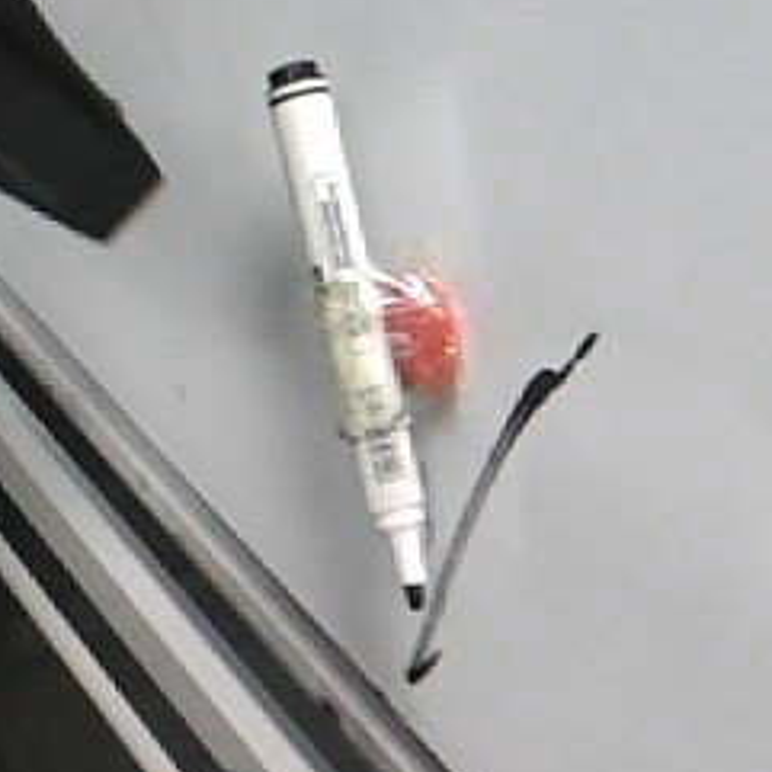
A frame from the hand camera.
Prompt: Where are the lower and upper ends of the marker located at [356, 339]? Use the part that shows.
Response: [419, 607] and [291, 63]

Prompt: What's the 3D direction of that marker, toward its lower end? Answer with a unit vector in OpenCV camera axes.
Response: x=0.23, y=0.97, z=0.05

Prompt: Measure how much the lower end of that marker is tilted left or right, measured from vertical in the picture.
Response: Right by 13 degrees.

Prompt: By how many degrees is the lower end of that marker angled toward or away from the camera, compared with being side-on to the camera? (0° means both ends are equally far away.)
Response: Away from the camera by 1 degree.

